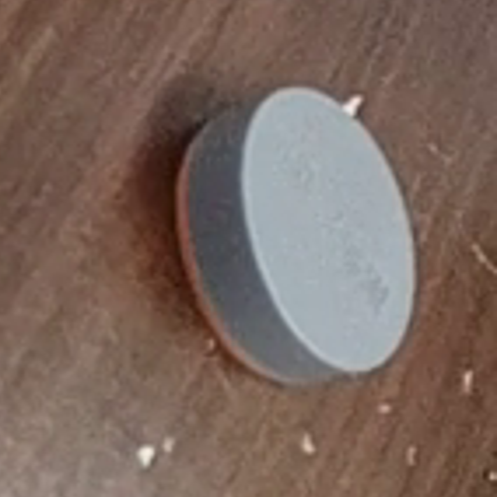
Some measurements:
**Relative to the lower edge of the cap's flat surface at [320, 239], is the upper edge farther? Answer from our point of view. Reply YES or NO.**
YES

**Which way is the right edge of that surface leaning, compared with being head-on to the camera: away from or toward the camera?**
away

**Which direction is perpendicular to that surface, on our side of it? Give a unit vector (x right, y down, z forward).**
[0.72, -0.21, -0.66]

